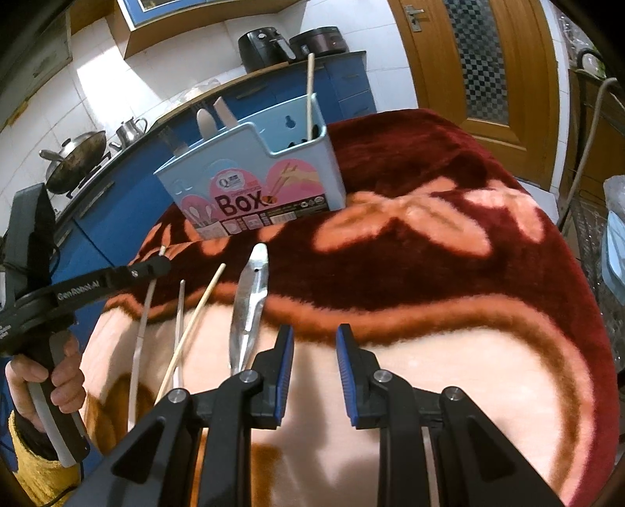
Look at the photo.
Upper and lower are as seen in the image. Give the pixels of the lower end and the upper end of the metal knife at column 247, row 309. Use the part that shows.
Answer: column 237, row 376 and column 261, row 243
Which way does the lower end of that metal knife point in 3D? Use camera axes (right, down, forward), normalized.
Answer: x=-0.01, y=0.73, z=-0.68
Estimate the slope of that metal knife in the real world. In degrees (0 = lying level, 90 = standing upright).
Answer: 3°.
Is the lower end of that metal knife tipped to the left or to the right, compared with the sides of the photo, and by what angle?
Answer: Left by 10°.
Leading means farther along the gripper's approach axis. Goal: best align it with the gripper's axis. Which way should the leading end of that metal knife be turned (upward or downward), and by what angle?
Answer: Turn it down by 36°.
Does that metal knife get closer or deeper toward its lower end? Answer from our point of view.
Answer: Closer.
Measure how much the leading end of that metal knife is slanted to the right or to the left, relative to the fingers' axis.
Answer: Right by 1°.
